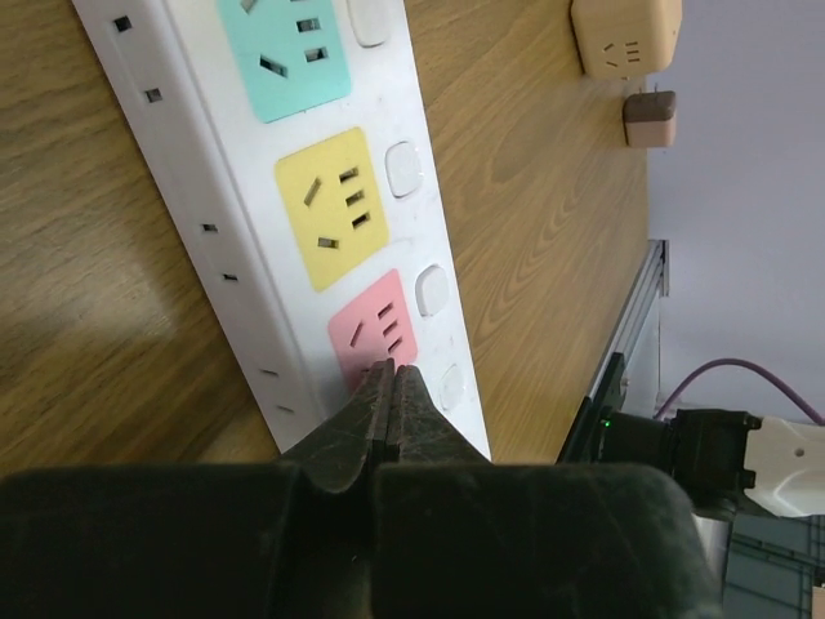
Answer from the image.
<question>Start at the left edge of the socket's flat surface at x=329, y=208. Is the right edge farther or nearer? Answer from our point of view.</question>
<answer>farther</answer>
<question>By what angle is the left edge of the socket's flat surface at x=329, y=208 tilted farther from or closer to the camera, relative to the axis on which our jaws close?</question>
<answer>54 degrees closer</answer>
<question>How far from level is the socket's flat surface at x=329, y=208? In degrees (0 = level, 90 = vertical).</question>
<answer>2 degrees</answer>
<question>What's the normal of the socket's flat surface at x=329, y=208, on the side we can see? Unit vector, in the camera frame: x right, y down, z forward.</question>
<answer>(0.80, 0.12, -0.59)</answer>
